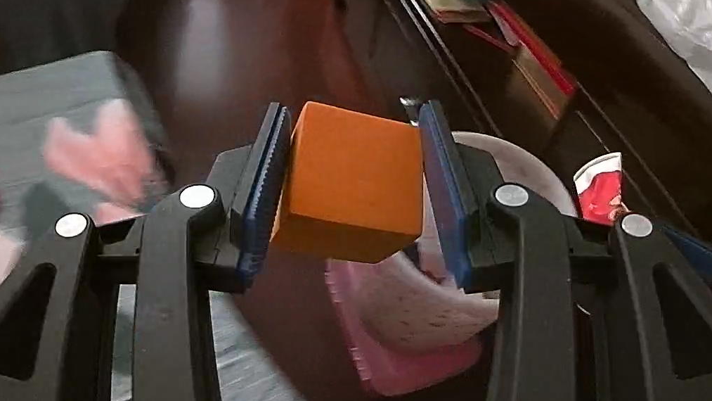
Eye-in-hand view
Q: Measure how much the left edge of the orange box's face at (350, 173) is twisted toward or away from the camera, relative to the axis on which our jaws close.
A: toward by 18 degrees
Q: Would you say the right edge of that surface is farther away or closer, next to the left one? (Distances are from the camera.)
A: farther away
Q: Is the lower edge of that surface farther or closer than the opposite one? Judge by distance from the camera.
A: closer
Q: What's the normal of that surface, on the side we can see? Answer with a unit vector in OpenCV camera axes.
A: [0.33, -0.36, -0.87]
